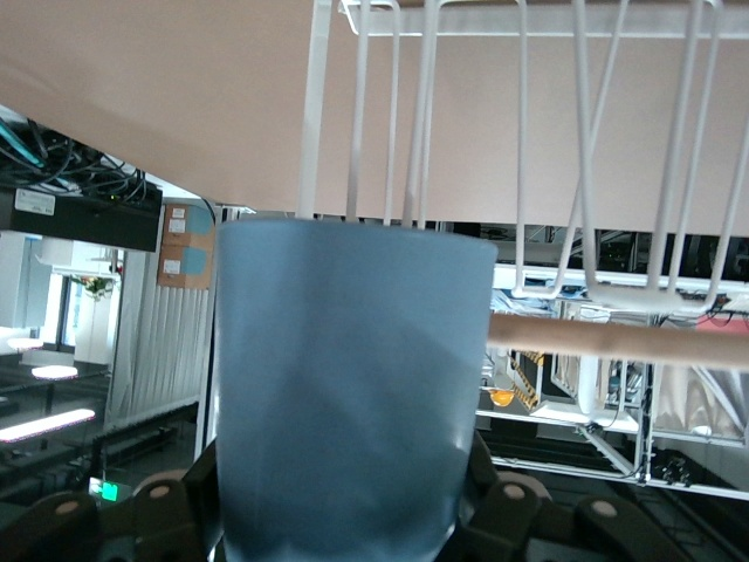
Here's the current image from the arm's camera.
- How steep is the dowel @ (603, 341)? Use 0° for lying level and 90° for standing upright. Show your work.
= Ends: left (487, 331); right (748, 353)
Axis, right to left (right, down, forward): (-0.99, -0.07, 0.14)
Up: (-0.09, 0.99, -0.04)
Result: 1 degree.
